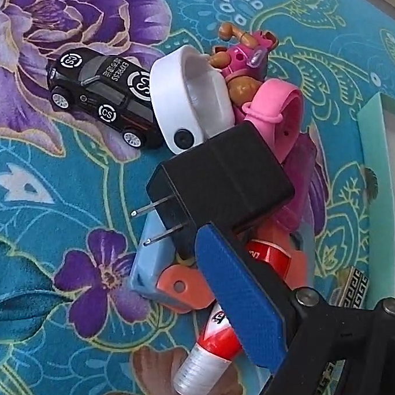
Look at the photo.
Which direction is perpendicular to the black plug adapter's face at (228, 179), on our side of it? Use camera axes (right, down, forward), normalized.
x=0.35, y=-0.32, z=-0.88
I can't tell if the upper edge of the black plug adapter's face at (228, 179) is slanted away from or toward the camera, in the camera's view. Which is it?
Away
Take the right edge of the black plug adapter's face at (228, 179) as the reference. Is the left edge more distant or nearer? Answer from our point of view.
Nearer
